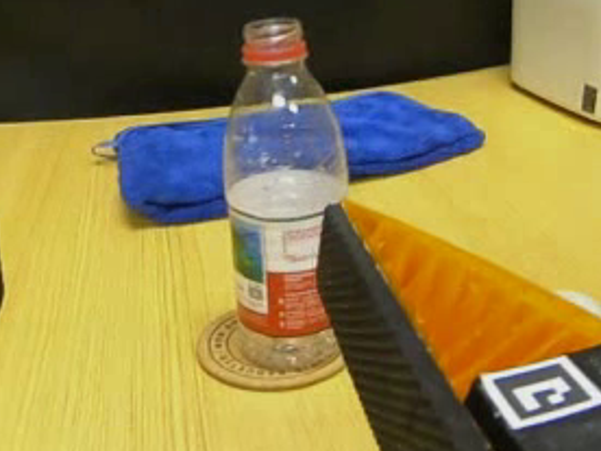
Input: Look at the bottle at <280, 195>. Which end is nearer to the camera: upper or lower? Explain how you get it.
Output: Ends: upper <277, 18>; lower <276, 371>
Axis, lower to upper (right, down, forward): [0.00, -0.90, -0.43]
Result: upper
